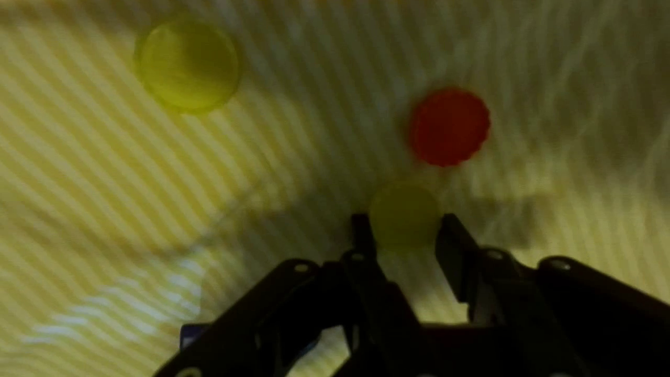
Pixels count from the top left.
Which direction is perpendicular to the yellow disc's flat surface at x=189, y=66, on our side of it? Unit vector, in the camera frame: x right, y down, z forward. (0.13, 0.38, -0.92)
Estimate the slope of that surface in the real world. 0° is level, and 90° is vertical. 2°
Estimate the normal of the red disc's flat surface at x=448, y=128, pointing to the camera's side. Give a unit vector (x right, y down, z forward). (0.11, 0.36, -0.93)
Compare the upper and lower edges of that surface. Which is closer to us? Upper
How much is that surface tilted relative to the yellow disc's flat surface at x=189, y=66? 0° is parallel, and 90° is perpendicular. 2°
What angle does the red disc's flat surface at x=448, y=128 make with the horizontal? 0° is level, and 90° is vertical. 3°
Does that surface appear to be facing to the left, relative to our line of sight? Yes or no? No
